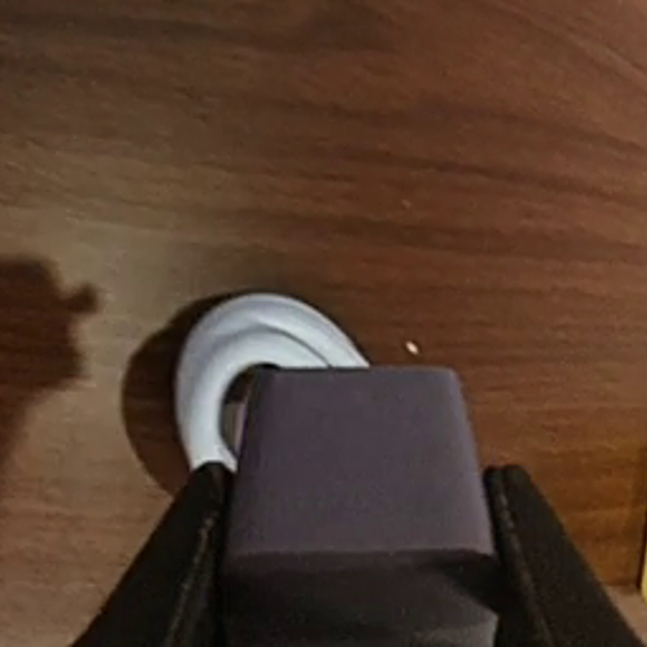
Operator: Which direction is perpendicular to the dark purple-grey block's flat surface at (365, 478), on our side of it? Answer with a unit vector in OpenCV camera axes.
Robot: x=-0.01, y=-0.87, z=-0.50
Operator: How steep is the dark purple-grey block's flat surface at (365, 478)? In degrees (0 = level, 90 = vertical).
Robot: 70°
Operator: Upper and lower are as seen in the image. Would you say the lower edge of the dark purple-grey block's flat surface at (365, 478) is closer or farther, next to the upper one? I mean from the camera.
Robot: closer
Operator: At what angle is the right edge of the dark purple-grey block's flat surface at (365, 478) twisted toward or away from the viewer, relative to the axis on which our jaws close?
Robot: 0°
